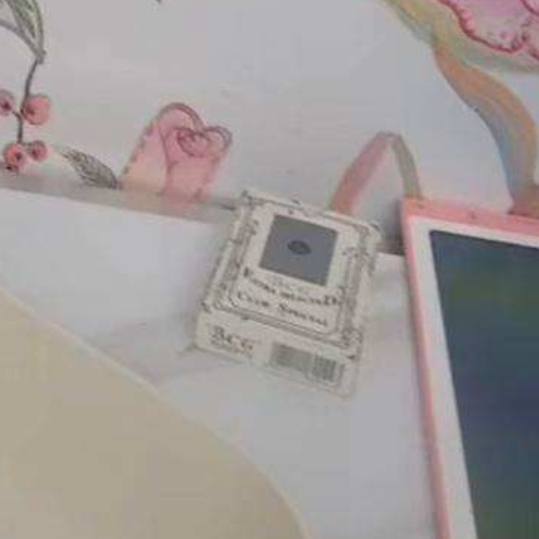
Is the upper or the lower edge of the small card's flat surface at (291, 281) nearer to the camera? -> lower
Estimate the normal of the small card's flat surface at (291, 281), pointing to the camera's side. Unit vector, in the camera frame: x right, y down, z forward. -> [0.14, -0.78, -0.62]
